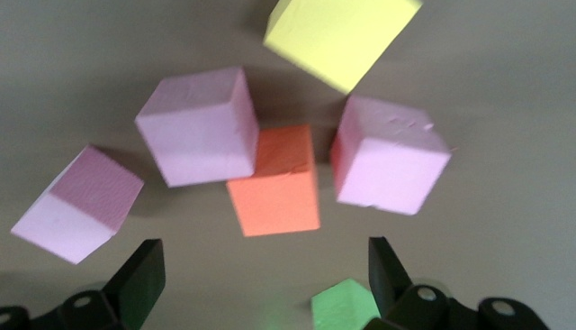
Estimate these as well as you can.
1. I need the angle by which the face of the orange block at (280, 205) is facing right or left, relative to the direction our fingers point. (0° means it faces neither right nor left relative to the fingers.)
Left by 2 degrees.
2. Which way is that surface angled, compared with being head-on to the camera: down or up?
Down.
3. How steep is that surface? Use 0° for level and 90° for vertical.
1 degree.
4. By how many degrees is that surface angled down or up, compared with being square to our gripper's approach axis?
Down by 24 degrees.
